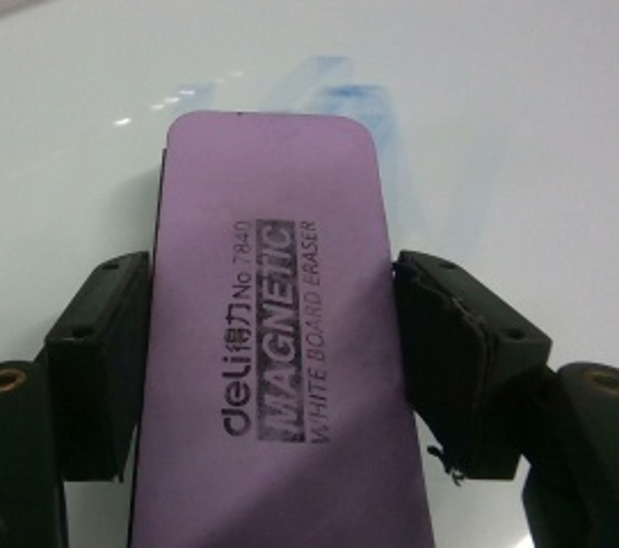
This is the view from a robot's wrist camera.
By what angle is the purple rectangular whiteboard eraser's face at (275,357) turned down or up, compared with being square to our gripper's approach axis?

up by 44°

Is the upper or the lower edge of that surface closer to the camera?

the lower edge

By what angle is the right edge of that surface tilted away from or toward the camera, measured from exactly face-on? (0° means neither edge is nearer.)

away from the camera by 8°

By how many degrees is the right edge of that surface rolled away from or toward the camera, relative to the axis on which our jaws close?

away from the camera by 2°

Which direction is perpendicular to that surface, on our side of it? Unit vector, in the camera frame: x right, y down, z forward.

[0.18, -0.45, -0.87]

